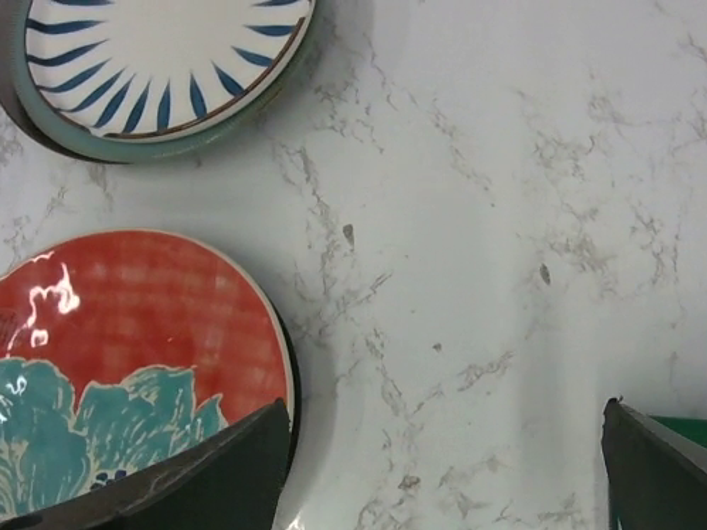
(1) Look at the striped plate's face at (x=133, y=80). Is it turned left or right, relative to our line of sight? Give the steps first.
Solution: Normal (right, down, forward): x=-0.26, y=-0.43, z=-0.86
Result: left
